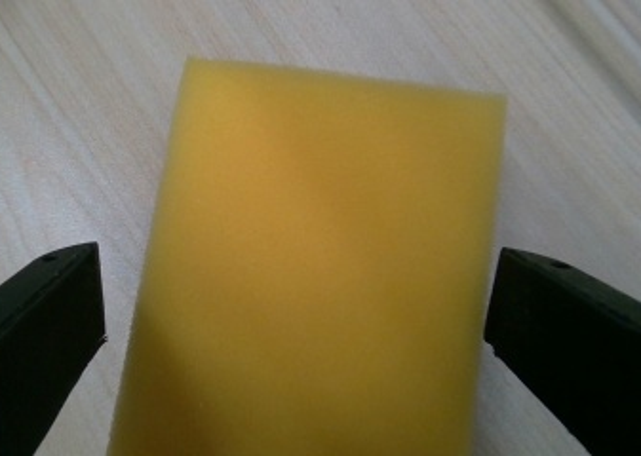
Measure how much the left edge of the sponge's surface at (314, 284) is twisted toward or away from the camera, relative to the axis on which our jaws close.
3 deg away.
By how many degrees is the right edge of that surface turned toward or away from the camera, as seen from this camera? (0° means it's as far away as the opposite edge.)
6 deg away.
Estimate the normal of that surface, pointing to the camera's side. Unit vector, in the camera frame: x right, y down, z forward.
(0.12, -0.10, -0.99)
